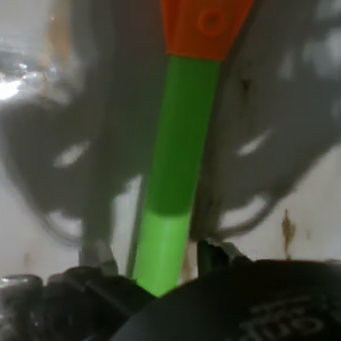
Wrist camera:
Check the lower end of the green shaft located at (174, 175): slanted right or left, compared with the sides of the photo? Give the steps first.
Ends: lower (152, 294); upper (195, 58)
Result: Left.

